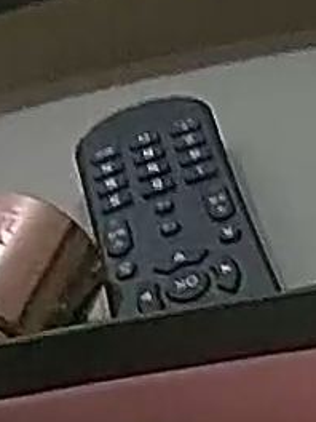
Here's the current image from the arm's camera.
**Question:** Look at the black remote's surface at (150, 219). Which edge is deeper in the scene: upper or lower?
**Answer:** Upper

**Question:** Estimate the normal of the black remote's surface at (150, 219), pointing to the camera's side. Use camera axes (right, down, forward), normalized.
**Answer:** (-0.31, -0.76, -0.57)

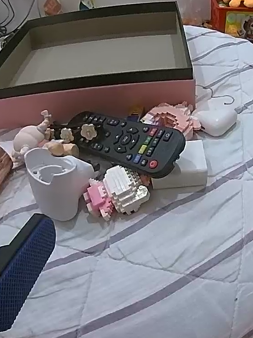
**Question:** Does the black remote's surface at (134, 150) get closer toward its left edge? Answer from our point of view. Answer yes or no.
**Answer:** No

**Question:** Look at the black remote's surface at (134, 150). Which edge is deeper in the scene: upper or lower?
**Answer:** Upper

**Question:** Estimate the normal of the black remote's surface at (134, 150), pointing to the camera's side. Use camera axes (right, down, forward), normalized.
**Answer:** (-0.50, -0.49, -0.72)

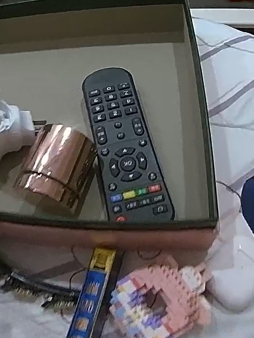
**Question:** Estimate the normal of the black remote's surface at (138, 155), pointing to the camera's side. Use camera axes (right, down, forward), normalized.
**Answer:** (-0.07, -0.44, -0.90)

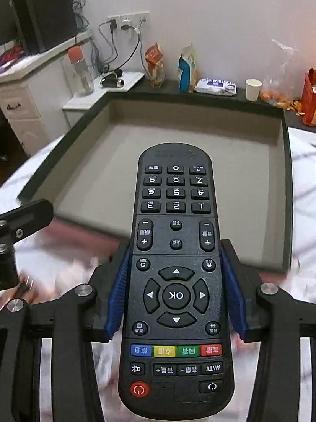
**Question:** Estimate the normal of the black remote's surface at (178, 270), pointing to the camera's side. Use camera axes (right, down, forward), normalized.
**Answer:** (-0.02, -0.59, -0.81)

